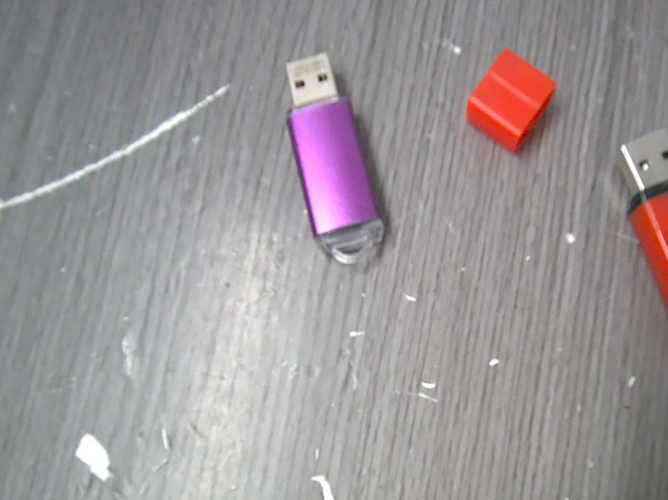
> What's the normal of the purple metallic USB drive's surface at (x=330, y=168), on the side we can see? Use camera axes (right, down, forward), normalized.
x=-0.19, y=-0.37, z=-0.91
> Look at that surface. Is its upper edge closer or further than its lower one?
Further.
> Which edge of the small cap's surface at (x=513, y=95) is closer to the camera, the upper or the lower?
Lower.
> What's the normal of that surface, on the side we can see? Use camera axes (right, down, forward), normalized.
x=-0.24, y=-0.36, z=-0.90
